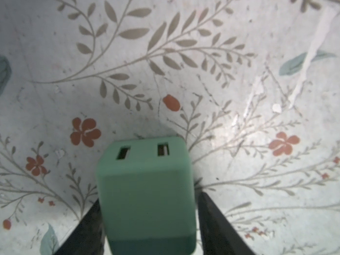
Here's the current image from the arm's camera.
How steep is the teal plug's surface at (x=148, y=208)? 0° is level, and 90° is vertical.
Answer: 5°
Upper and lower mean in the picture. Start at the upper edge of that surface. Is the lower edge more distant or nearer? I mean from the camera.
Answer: More distant
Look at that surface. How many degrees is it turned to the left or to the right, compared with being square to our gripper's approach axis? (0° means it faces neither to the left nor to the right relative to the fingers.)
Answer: To the left by 3°
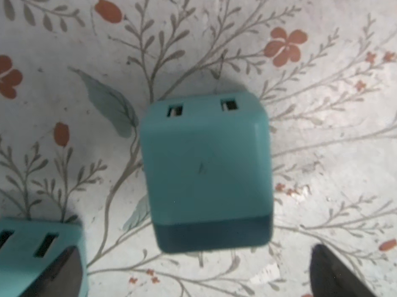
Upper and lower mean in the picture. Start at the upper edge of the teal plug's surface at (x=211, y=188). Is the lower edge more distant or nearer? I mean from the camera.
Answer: More distant
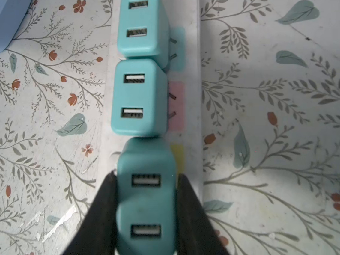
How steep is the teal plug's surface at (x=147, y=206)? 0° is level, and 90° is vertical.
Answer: 14°
